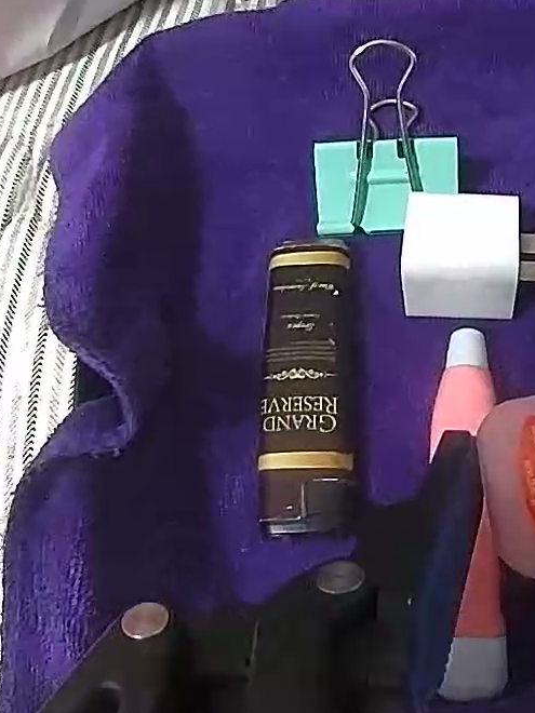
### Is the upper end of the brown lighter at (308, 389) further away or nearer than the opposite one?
Further away

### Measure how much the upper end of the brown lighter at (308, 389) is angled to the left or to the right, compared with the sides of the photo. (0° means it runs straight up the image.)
Right by 1 degree

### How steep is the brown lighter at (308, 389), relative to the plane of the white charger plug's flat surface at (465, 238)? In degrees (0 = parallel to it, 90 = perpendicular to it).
2 degrees

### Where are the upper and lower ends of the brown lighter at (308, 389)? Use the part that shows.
(314, 240) and (311, 538)

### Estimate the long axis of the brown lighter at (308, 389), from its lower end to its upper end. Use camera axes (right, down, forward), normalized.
(0.06, -0.90, 0.44)

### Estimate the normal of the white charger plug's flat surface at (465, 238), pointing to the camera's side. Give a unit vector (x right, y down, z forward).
(-0.26, -0.41, -0.87)

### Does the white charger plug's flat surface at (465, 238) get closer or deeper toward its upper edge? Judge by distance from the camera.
Deeper

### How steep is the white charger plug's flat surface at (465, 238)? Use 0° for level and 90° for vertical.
1 degree

